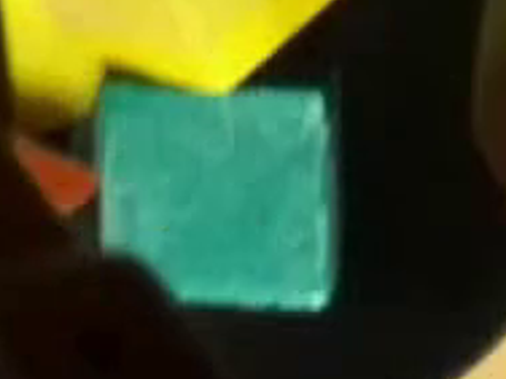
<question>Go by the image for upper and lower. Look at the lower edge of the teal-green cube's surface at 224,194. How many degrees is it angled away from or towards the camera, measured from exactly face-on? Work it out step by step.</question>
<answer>Normal (right, down, forward): (-0.30, -0.16, -0.94)
Result: Towards by 10°.</answer>
